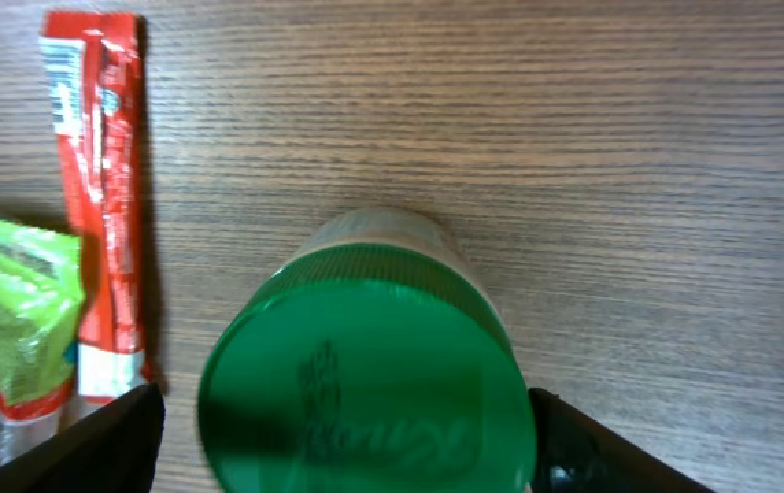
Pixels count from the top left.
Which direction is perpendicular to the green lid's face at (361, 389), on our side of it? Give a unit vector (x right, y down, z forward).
x=-0.03, y=0.19, z=-0.98

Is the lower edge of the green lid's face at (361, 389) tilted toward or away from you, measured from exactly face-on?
Away.

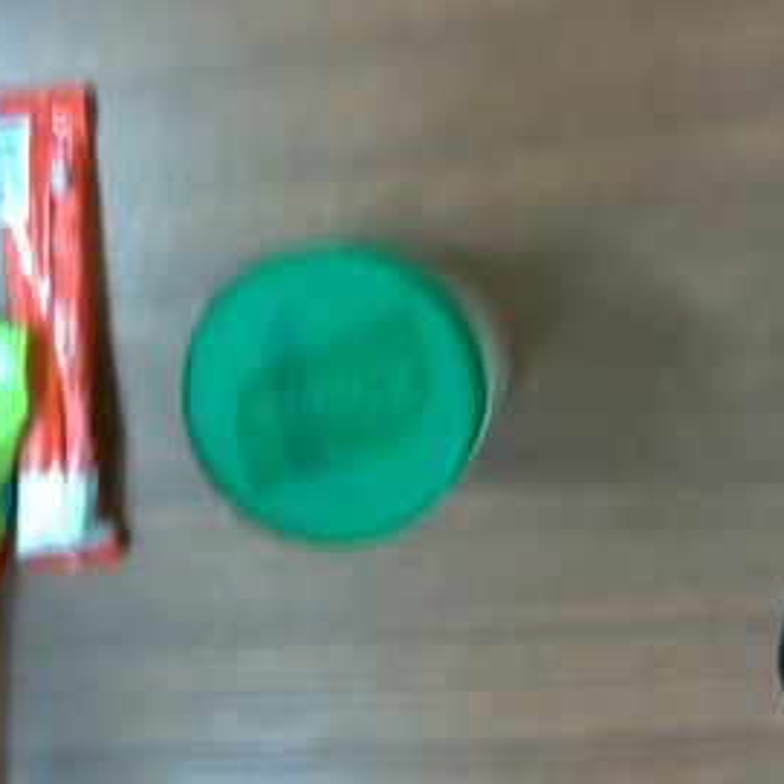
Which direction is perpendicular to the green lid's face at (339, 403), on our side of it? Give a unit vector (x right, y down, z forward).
x=-0.21, y=0.06, z=-0.98

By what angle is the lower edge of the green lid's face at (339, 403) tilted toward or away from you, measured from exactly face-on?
4° away.

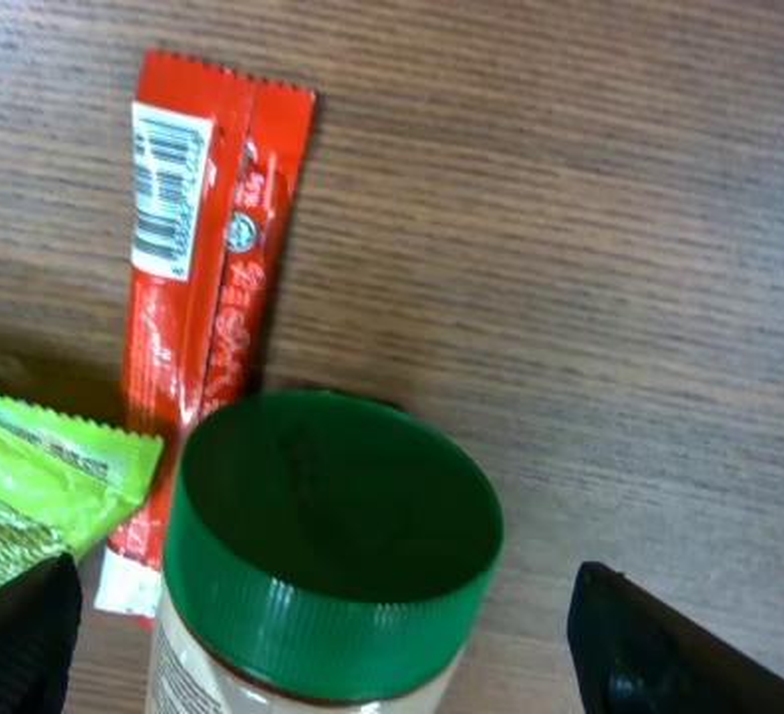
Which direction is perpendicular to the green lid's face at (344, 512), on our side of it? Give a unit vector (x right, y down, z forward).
x=0.22, y=-0.85, z=-0.47

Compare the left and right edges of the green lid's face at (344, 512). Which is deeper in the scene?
Right.

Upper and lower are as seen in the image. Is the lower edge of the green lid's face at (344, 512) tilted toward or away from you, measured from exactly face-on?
Toward.

